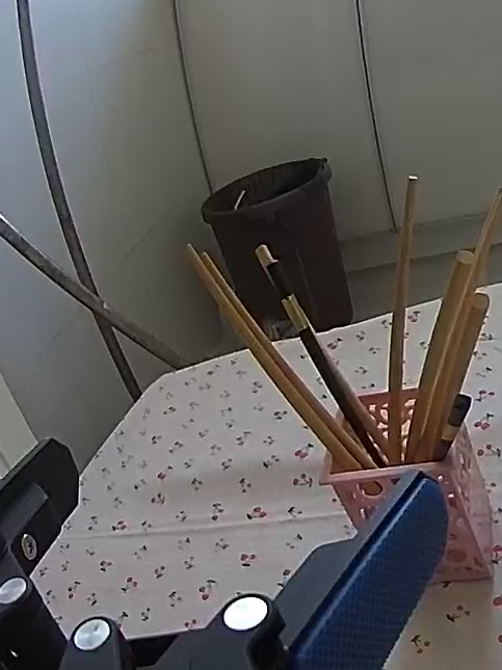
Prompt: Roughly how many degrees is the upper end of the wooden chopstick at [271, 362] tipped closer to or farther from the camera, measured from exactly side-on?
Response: 7° closer

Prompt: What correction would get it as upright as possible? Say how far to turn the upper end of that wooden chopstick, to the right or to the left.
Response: Turn it 16° right

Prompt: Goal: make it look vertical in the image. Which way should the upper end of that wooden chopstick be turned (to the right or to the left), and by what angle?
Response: Turn it 37° right

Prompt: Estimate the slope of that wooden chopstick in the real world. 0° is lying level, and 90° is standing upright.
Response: 64°

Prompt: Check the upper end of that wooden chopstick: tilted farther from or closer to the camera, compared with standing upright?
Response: Farther

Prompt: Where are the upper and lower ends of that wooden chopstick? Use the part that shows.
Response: [190, 245] and [364, 472]

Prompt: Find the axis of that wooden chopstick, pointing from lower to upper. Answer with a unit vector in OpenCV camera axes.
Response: [-0.63, -0.77, -0.06]

